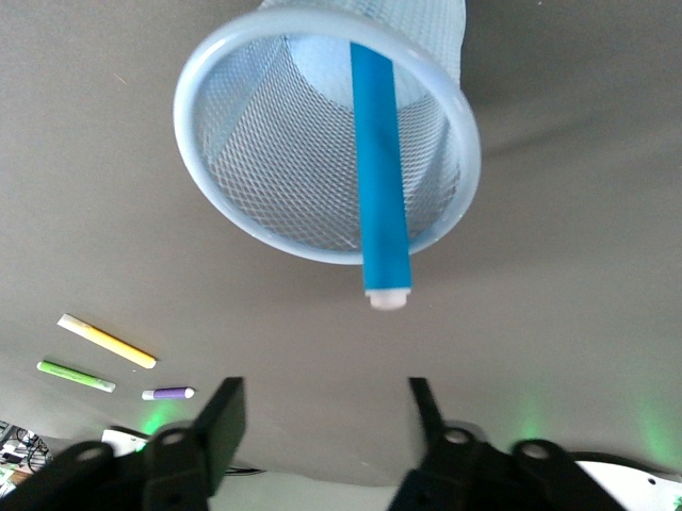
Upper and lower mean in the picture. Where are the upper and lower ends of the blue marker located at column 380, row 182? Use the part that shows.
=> column 369, row 41 and column 389, row 309
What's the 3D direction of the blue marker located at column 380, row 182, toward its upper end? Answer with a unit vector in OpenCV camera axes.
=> (-0.06, -0.99, 0.12)
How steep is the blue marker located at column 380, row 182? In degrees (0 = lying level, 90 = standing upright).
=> 54 deg
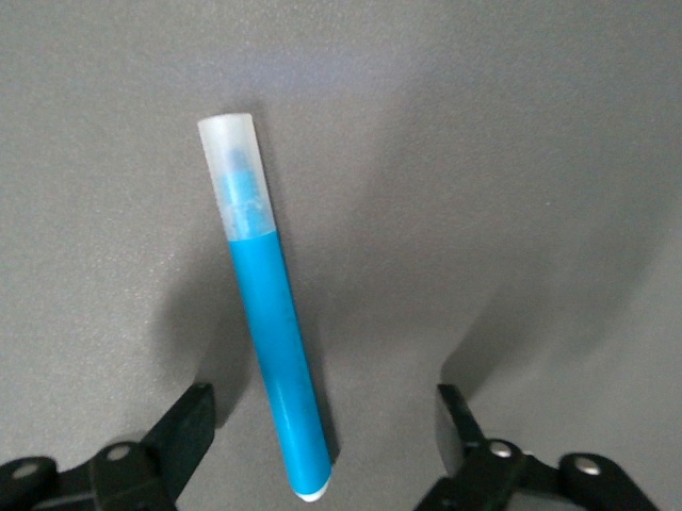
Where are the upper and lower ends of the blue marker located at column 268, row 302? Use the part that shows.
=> column 223, row 115 and column 316, row 500
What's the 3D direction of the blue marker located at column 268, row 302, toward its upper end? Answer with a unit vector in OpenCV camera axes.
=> (-0.18, -0.96, -0.22)
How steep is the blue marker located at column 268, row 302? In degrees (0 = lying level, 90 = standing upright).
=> 2 deg
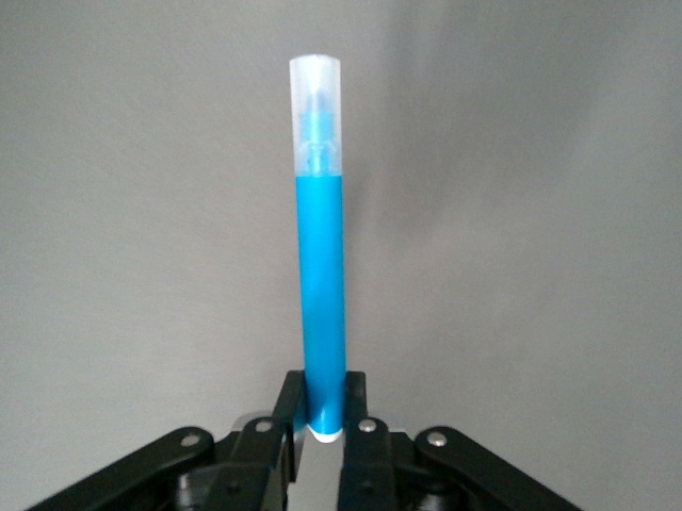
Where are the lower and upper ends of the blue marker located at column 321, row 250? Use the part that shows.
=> column 329, row 441 and column 313, row 55
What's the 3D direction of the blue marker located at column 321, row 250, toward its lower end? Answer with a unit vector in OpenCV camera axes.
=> (0.03, 0.98, 0.19)
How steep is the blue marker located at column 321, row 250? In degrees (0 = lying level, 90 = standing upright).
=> 3 deg
